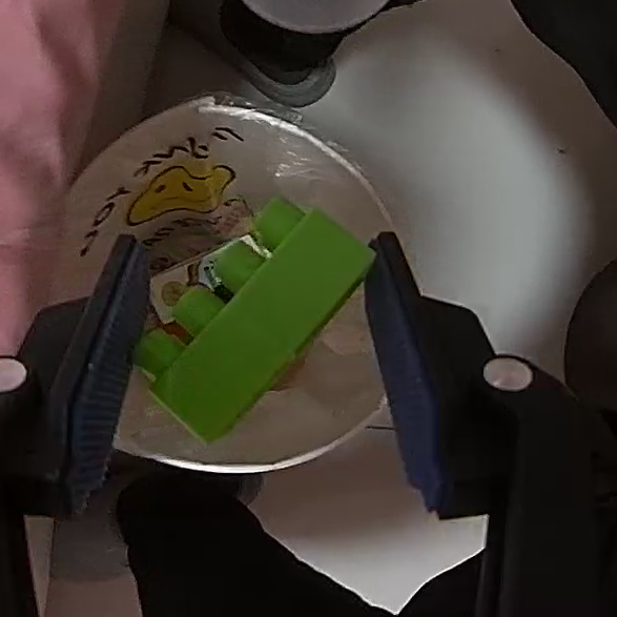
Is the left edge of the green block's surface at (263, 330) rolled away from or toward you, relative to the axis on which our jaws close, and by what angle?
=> Toward by 5 degrees
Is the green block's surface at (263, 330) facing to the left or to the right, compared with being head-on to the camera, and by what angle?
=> Right by 6 degrees
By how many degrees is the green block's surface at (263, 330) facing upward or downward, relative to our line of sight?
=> 0 degrees
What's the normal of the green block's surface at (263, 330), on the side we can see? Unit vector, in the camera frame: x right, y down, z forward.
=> (0.18, -0.03, -0.98)
